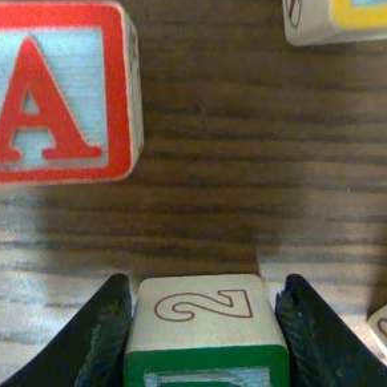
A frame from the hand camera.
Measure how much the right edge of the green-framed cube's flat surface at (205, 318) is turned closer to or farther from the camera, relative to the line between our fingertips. closer by 3 degrees
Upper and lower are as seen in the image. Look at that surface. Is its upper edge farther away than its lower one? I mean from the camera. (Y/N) Y
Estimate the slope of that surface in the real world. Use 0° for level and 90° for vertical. 88 degrees
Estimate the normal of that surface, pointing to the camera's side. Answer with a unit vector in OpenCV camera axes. (-0.04, -0.97, -0.22)
